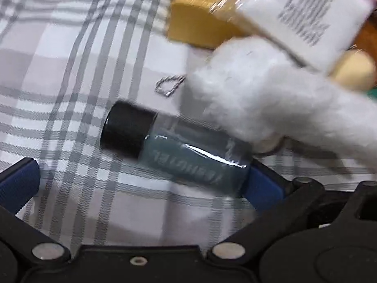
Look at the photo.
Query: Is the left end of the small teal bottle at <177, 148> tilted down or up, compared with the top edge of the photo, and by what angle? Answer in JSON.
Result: {"direction": "up", "degrees": 22}
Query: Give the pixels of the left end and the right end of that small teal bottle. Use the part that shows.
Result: <105, 118> and <250, 176>
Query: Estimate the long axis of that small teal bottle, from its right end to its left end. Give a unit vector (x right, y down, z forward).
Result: [-0.93, -0.37, -0.01]
